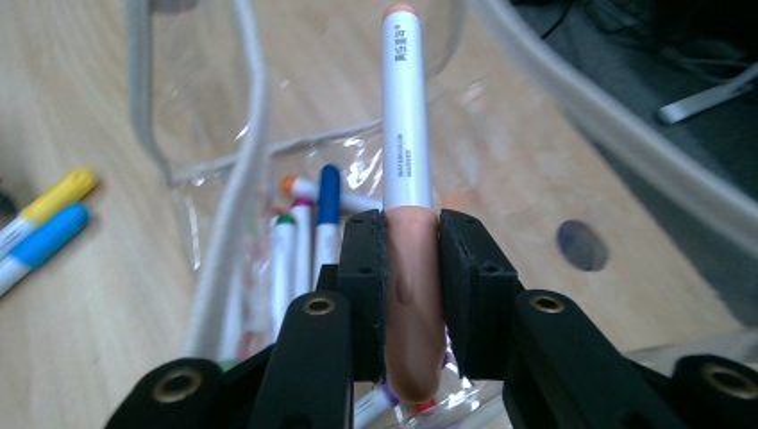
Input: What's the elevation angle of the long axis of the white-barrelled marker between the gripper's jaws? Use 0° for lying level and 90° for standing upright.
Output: 0 degrees
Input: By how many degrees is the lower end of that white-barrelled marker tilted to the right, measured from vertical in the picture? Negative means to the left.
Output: 3
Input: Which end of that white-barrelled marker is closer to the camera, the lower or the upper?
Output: the lower end
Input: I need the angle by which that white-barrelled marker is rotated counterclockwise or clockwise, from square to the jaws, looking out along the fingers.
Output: counterclockwise by 2 degrees
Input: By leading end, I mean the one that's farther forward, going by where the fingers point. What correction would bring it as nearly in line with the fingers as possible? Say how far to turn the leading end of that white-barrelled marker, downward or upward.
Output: turn it downward by 48 degrees
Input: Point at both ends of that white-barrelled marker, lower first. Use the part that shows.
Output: 420,401 and 397,4
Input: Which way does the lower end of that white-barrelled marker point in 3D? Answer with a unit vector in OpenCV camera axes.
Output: x=0.02, y=0.91, z=-0.41
